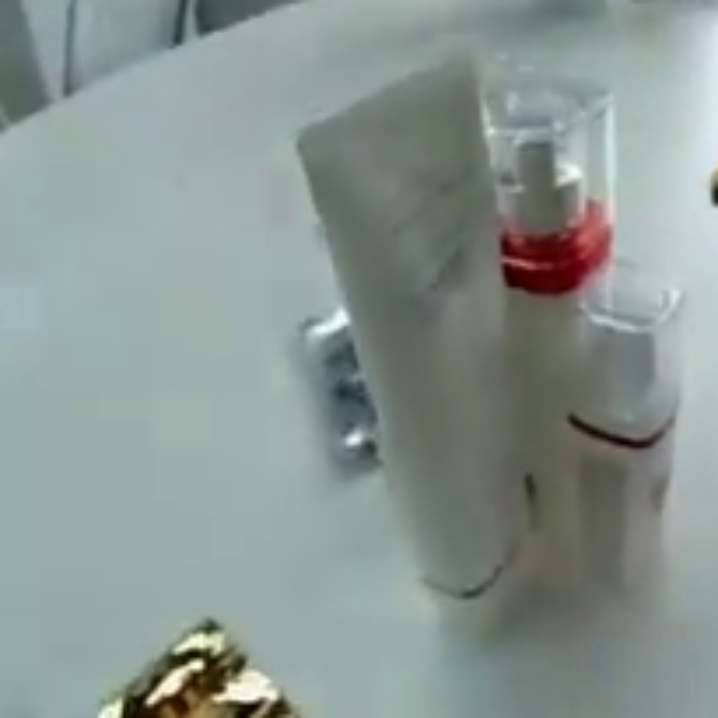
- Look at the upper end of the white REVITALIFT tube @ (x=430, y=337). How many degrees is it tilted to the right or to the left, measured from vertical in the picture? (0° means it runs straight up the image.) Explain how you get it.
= Ends: upper (x=386, y=71); lower (x=480, y=603)
Result: left by 10 degrees
